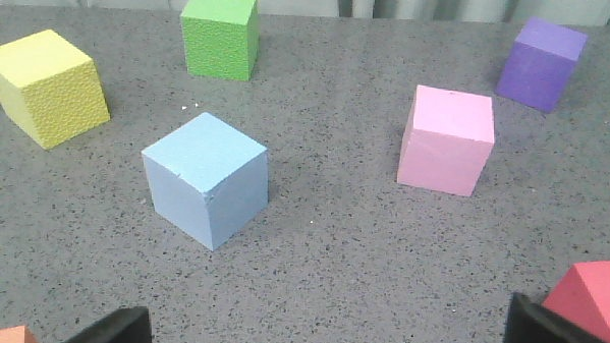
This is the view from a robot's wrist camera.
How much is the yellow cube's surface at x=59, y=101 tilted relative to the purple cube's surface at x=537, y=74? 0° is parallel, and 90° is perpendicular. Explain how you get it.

Normal (right, down, forward): [0.73, 0.50, -0.46]
Other normal: [-0.53, 0.57, -0.63]
Result: 79 degrees

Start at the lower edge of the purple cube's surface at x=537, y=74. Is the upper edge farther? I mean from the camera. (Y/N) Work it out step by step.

Normal (right, down, forward): [-0.53, 0.57, -0.63]
Result: N

